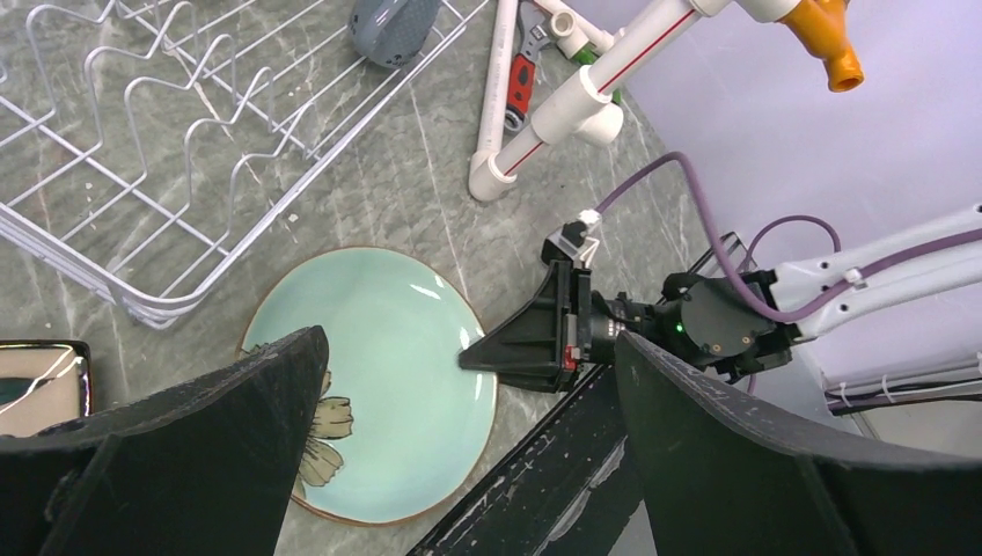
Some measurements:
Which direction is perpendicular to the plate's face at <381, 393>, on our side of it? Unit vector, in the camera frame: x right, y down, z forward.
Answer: (0.54, -0.36, -0.76)
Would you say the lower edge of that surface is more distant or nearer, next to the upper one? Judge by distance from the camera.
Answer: Nearer.
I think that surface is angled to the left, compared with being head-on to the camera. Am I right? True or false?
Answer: False.
